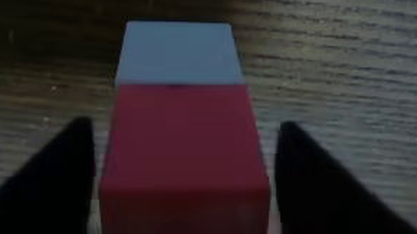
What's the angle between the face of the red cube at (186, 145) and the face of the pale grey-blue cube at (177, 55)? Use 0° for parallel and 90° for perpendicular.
5 degrees
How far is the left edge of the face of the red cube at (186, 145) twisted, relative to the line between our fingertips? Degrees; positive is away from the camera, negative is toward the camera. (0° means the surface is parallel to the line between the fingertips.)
-1
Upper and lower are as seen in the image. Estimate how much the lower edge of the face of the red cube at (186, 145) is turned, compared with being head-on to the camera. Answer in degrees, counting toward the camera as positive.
48
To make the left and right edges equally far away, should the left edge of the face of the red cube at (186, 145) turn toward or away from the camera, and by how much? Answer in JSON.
{"turn": "away", "degrees": 4}
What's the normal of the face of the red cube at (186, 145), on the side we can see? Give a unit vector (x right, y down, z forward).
x=0.07, y=-0.78, z=-0.63
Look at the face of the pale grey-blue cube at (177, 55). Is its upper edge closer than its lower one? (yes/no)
no
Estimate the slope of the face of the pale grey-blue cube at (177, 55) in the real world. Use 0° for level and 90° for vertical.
88 degrees
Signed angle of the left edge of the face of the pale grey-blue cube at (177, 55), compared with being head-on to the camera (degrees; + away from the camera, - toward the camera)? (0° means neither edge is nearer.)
-4
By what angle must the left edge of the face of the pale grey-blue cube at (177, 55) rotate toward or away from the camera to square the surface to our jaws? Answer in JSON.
{"turn": "away", "degrees": 1}
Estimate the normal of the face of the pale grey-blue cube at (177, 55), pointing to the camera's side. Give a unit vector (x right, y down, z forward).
x=0.06, y=-0.82, z=-0.56
